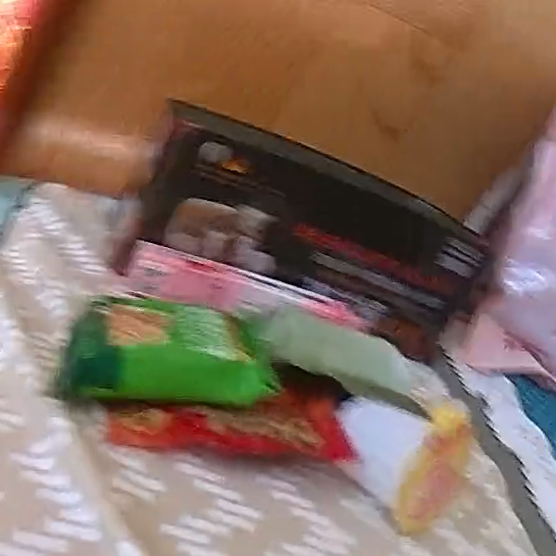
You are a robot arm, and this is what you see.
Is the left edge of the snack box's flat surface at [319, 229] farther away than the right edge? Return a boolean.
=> False
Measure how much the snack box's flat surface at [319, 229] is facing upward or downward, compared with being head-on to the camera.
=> 16° downward
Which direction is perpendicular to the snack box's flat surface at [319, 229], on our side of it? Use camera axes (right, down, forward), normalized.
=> [0.23, 0.32, -0.92]
